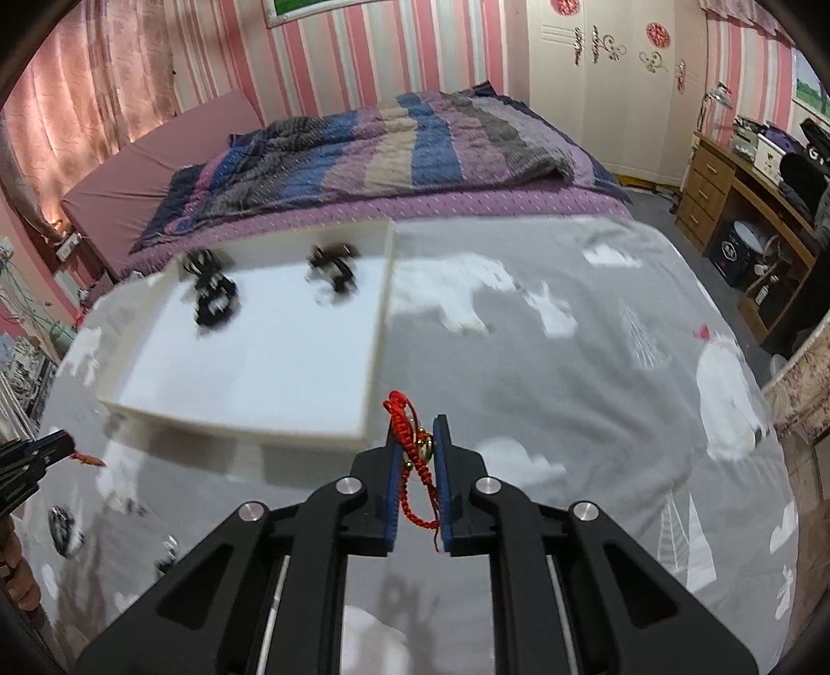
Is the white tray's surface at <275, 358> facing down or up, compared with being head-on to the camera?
Up
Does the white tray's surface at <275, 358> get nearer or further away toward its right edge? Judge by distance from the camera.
Nearer
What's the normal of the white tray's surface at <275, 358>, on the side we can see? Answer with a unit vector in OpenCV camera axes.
[-0.09, -0.60, -0.79]
